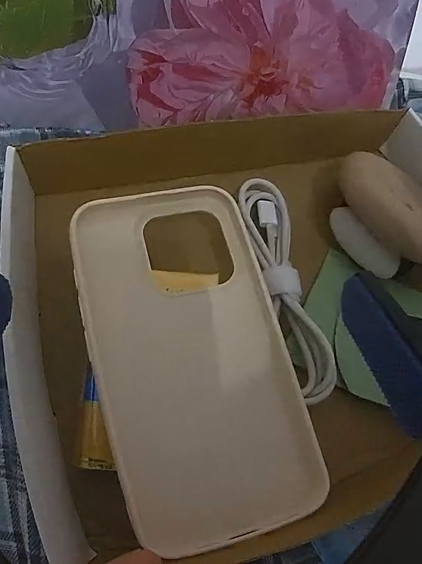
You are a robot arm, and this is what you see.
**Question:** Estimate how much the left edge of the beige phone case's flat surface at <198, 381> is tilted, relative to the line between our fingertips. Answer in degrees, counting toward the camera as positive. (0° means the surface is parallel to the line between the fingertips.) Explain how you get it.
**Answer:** Normal (right, down, forward): [0.17, -0.33, -0.93]
Line between the fingertips: [1.00, -0.01, 0.09]
Result: 5

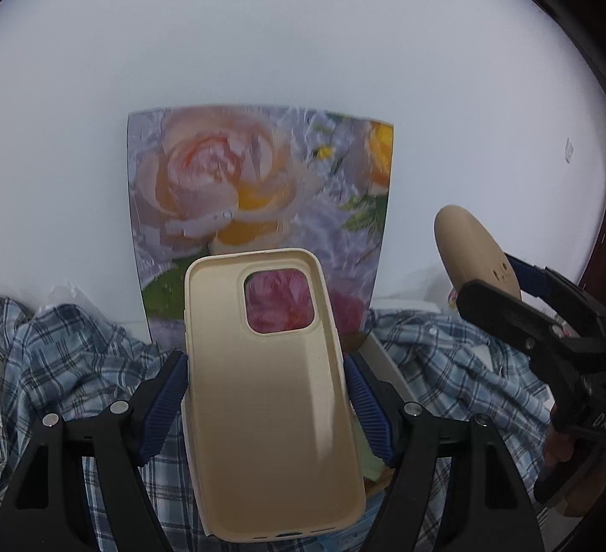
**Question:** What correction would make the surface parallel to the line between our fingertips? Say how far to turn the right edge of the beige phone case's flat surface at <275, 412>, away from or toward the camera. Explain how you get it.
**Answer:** Normal (right, down, forward): [0.16, -0.56, -0.81]
Line between the fingertips: [0.99, 0.01, 0.15]
Result: Turn it toward the camera by 2 degrees

